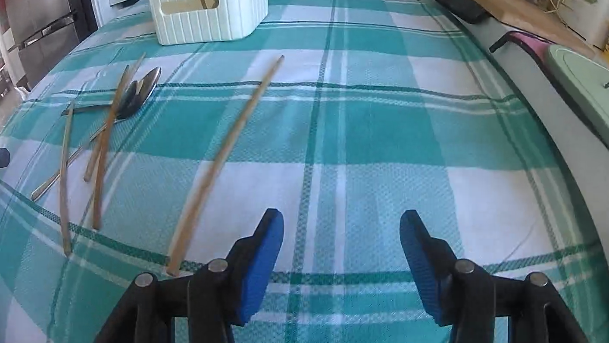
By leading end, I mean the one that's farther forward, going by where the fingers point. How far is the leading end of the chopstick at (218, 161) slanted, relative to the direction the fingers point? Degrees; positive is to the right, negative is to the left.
10
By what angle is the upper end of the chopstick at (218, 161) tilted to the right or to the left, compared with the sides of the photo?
To the right by 28°.
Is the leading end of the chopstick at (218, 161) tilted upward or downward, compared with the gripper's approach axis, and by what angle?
Upward by 32°.
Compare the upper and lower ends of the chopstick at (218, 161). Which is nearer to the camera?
The lower end.
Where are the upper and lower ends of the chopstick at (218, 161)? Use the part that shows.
(283, 55) and (167, 273)
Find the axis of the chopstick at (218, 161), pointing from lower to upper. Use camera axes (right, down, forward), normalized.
(0.24, -0.78, 0.58)
